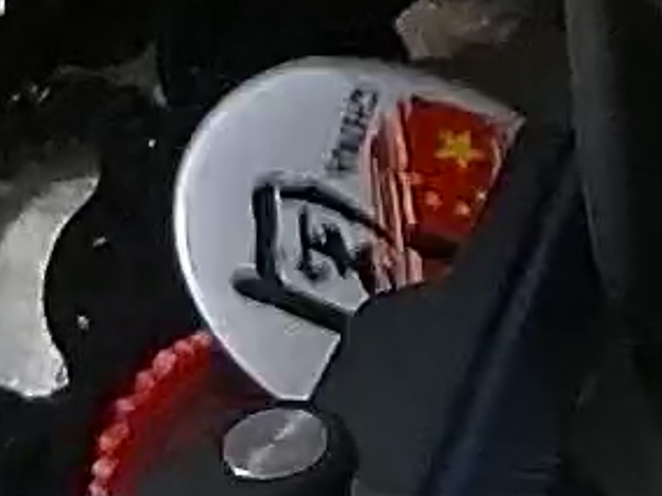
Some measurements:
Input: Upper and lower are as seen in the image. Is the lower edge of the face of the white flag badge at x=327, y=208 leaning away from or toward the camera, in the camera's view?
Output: Toward
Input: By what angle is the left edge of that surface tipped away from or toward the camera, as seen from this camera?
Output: Away by 7°
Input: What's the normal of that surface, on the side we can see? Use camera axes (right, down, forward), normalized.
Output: x=-0.12, y=-0.24, z=-0.96
